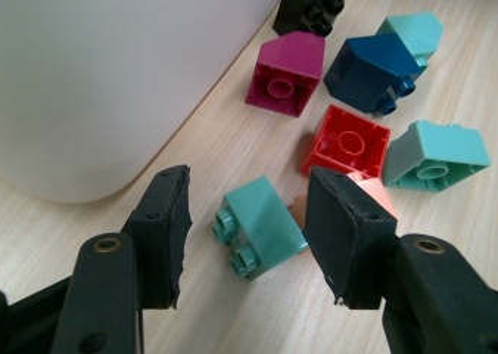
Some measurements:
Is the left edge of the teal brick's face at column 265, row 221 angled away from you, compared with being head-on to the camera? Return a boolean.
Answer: False
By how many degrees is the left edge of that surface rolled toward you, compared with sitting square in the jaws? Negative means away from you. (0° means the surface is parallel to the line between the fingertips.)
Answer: 4
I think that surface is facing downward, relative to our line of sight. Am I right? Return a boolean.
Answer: False
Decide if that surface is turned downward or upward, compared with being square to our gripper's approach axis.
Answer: Up.
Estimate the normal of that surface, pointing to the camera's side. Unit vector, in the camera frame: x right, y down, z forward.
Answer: (0.14, -0.42, -0.89)
